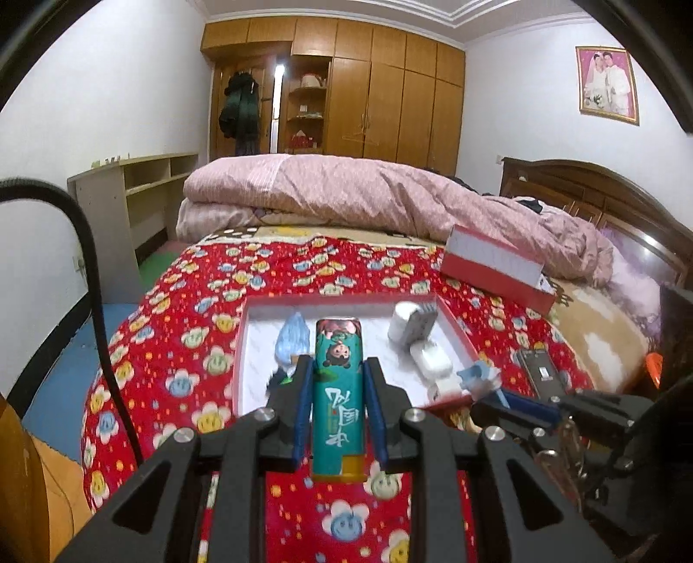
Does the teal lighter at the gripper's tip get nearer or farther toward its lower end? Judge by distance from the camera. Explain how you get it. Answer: Ends: lower column 341, row 482; upper column 337, row 317
Axis, upper to lower (right, down, forward): x=0.04, y=0.79, z=-0.61
Result: Nearer.
